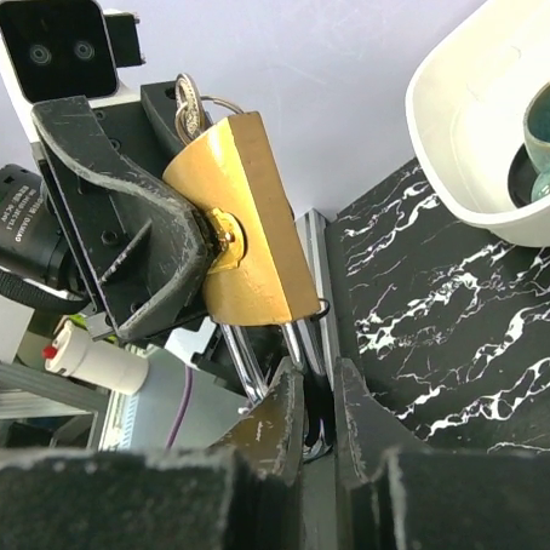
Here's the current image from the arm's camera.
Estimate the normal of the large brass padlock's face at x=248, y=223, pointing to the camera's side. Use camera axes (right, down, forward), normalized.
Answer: [-0.82, 0.31, -0.48]
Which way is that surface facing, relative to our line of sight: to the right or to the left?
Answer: left
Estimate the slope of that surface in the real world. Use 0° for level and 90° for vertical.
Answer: 47°
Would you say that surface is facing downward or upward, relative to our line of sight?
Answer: down
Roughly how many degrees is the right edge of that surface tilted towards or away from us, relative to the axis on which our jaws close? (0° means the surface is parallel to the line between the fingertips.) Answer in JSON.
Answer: {"direction": "towards", "degrees": 50}
